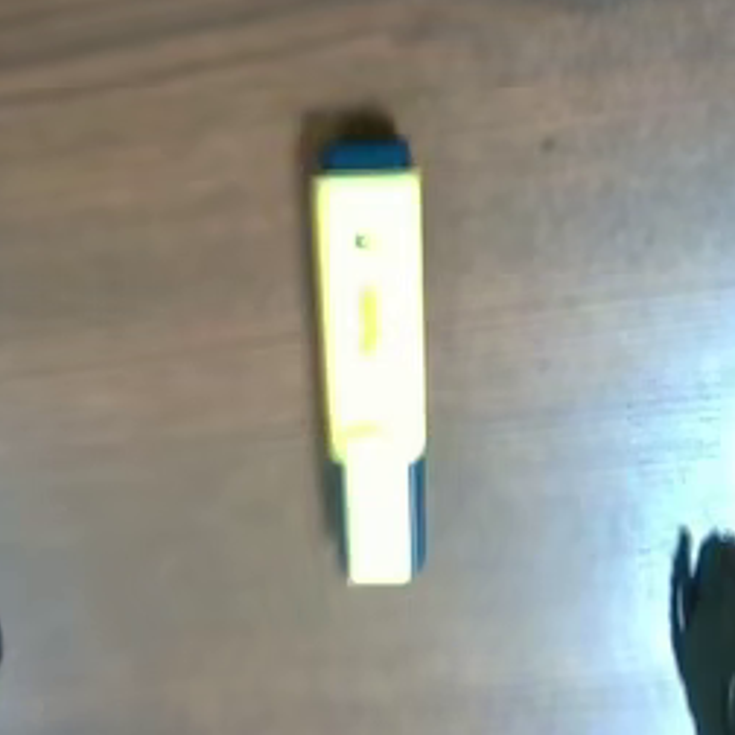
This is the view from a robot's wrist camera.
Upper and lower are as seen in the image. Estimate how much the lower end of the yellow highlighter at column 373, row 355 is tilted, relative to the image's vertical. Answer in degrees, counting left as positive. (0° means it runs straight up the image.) -3
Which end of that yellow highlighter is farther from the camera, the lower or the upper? the lower end
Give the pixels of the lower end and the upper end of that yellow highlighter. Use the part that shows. column 384, row 585 and column 363, row 137
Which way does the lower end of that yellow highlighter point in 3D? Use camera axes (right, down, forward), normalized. (0.04, 0.94, 0.34)
